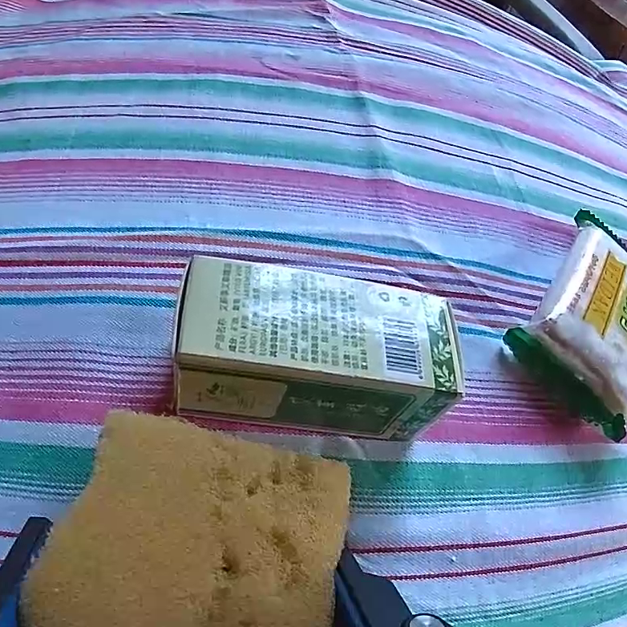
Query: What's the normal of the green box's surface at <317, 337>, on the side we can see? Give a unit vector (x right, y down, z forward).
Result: [0.25, -0.57, -0.79]
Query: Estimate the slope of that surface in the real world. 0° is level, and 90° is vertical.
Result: 2°
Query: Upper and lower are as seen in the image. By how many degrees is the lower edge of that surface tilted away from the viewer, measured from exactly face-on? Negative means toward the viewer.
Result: -33
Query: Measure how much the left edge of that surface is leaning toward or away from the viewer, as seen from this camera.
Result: Toward the viewer by 18°
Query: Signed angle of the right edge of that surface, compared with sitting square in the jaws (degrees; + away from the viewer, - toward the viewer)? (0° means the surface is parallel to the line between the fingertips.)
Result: 1
